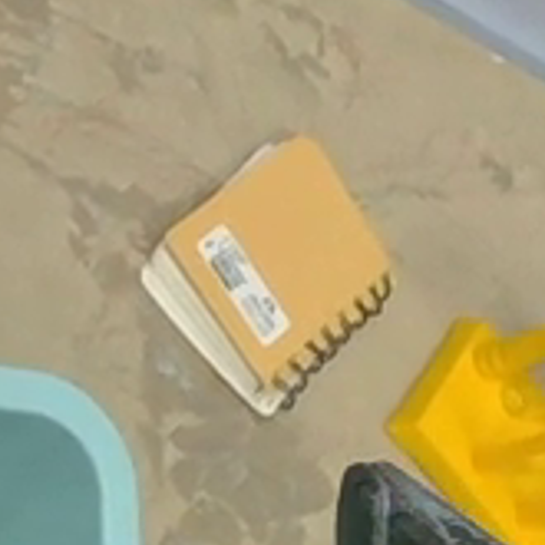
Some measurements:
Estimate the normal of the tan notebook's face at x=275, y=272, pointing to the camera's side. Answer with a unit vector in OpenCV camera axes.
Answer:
[0.61, -0.31, -0.73]
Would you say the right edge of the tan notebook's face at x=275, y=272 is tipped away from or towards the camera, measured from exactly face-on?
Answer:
Away
